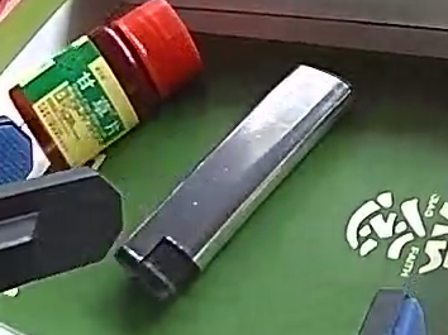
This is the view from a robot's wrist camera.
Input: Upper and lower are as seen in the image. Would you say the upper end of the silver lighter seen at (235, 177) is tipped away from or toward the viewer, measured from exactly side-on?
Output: away from the viewer
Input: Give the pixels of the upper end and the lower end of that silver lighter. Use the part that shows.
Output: (333, 70) and (142, 286)
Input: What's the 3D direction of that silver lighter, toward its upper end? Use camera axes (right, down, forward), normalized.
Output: [0.65, -0.70, 0.32]
